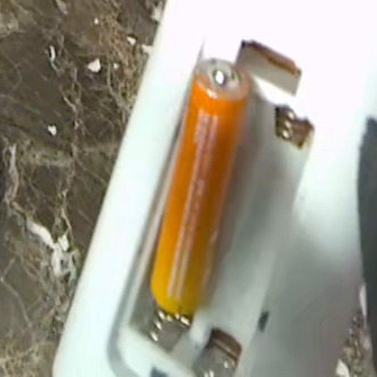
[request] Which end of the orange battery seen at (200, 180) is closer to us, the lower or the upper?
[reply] the upper end
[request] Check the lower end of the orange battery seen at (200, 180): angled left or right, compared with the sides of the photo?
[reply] left
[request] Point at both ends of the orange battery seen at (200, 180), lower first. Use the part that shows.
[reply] (171, 315) and (227, 62)
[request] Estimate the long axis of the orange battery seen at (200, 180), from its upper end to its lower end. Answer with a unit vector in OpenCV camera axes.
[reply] [-0.24, 0.87, 0.42]
